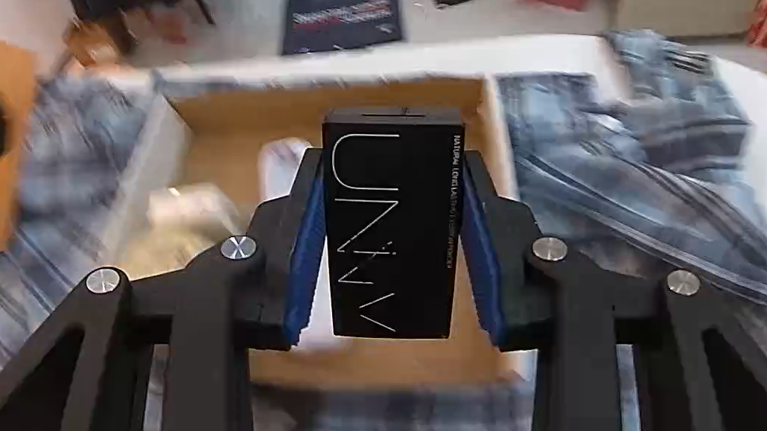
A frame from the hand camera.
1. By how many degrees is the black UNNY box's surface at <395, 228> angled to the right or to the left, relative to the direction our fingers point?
left by 3 degrees
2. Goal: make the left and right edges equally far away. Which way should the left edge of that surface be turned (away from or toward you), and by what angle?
turn it toward me by 2 degrees
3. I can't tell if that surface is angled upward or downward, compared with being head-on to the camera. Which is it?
down
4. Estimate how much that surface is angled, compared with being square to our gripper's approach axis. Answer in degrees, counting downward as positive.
-11
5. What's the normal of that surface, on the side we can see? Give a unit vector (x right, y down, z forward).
(-0.06, 0.43, -0.90)
